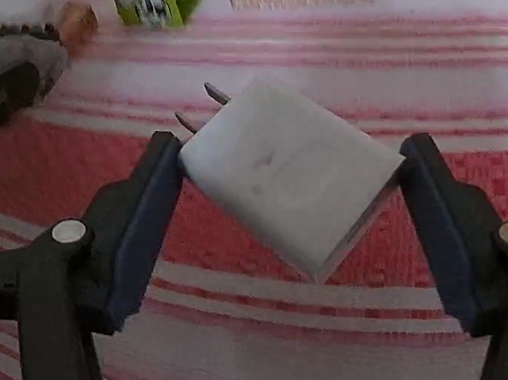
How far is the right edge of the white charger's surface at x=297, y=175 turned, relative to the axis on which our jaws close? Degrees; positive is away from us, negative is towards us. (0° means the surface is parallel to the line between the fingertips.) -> -7
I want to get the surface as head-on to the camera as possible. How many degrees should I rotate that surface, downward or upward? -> turn it downward by 21 degrees
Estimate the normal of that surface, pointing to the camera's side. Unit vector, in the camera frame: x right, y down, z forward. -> [-0.19, -0.32, -0.93]
